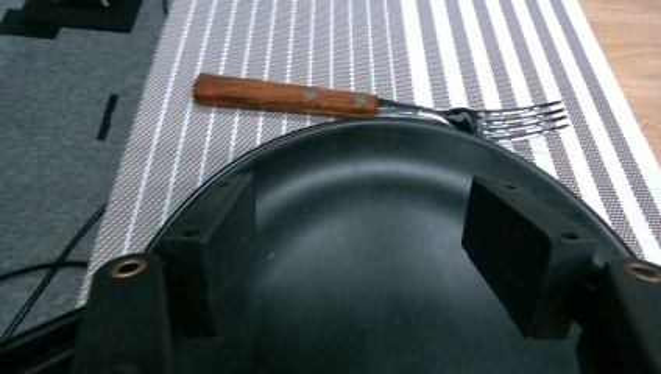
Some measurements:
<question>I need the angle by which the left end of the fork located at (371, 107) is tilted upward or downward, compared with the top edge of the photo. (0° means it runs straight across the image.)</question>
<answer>upward by 7 degrees</answer>
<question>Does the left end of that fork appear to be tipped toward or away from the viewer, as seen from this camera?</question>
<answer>toward the viewer</answer>
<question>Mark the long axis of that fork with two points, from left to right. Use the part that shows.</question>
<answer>(194, 87) and (565, 131)</answer>
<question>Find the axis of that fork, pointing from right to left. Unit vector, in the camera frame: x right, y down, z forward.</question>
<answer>x=-0.99, y=-0.08, z=-0.14</answer>
